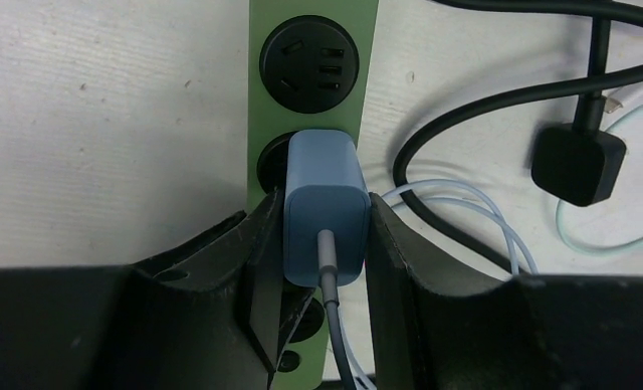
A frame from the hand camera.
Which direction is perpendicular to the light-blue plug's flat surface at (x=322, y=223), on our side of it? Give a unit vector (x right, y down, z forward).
[-0.05, 0.45, -0.89]
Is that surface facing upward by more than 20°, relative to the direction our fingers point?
Yes.
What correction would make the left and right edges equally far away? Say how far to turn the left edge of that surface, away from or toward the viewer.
Turn it 3° toward the viewer.
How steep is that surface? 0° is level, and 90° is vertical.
11°.
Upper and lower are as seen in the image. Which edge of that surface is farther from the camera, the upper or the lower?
Lower.
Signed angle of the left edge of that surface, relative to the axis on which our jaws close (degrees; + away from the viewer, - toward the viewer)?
2
